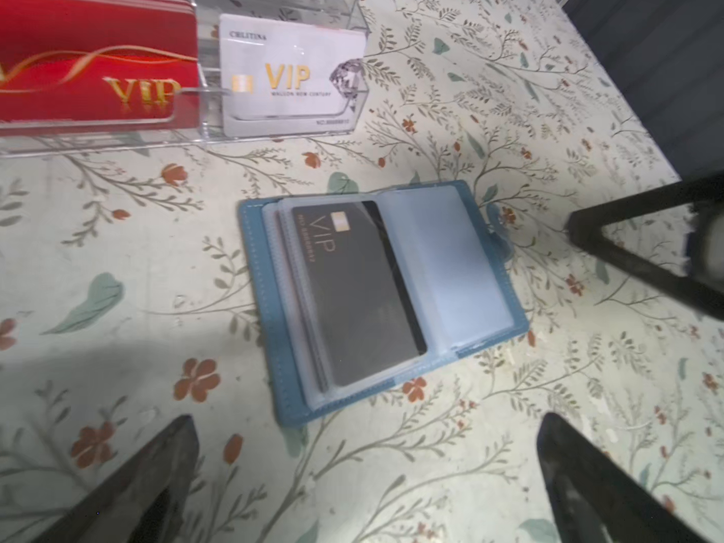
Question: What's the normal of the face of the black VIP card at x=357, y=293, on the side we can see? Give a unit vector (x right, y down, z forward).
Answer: [0.43, -0.36, -0.83]

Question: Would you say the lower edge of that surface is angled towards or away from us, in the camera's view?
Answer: Towards.

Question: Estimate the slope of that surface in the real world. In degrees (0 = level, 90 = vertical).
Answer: 1 degree.

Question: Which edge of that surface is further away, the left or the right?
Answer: Right.

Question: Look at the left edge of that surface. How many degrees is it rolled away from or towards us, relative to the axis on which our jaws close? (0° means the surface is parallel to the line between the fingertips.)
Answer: Towards by 26 degrees.

